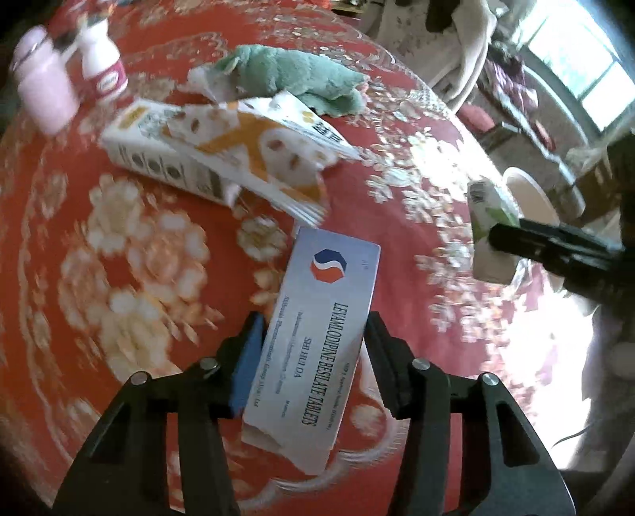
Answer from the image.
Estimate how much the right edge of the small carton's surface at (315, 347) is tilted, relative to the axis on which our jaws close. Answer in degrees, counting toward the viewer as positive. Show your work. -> Normal (right, down, forward): (0.02, -0.41, -0.91)
Line between the fingertips: (1.00, 0.01, 0.03)
Result: 0
